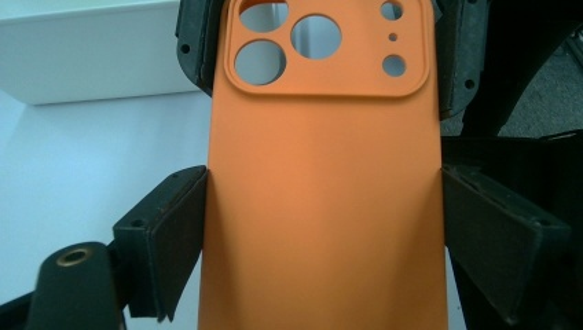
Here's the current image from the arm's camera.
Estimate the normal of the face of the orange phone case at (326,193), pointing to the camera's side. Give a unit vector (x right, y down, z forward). [-0.01, -0.20, -0.98]
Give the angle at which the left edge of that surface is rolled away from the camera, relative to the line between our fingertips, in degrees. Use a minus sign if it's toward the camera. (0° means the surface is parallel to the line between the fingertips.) 0
